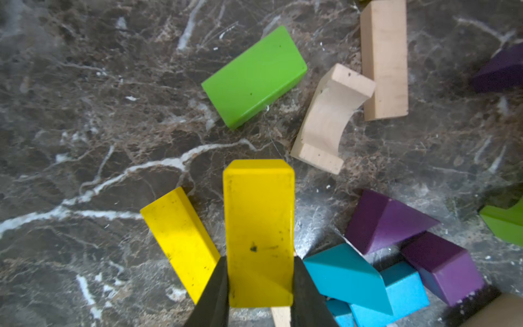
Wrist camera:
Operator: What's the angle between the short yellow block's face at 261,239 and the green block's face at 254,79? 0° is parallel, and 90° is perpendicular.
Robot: 3 degrees
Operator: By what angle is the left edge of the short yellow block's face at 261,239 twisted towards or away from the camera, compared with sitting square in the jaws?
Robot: towards by 2 degrees
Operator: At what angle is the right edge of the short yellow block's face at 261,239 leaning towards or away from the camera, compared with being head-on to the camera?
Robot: away by 3 degrees
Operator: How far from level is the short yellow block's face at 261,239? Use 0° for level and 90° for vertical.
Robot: 3 degrees
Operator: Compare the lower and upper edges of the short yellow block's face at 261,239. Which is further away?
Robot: lower
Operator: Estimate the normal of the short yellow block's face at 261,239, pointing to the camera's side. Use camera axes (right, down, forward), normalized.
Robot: [0.05, 0.14, -0.99]
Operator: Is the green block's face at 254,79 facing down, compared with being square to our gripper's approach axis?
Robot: no
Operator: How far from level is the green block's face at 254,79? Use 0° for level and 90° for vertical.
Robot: 0 degrees
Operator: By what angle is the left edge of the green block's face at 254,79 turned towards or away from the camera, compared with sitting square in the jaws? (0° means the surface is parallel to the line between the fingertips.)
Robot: towards by 2 degrees
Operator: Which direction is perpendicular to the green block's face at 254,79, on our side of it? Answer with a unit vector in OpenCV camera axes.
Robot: [0.05, 0.09, -0.99]
